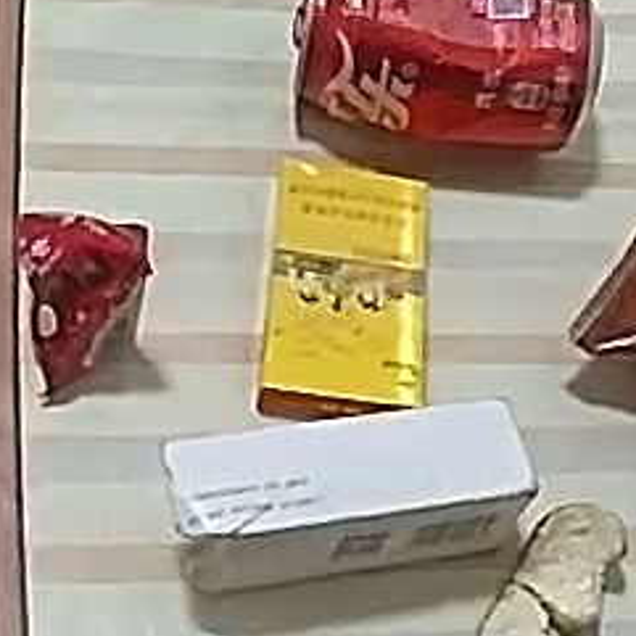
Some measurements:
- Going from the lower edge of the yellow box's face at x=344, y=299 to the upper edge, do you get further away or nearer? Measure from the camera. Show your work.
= Normal (right, down, forward): x=0.18, y=-0.55, z=-0.81
Result: Further away
